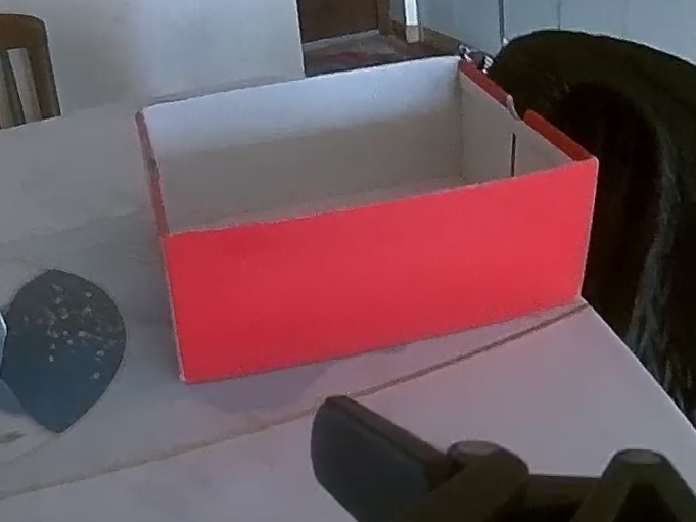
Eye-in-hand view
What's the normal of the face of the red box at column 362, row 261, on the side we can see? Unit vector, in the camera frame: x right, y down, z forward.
(0.29, 0.56, -0.78)
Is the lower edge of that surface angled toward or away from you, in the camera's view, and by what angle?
away from me by 36 deg
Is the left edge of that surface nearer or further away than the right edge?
nearer
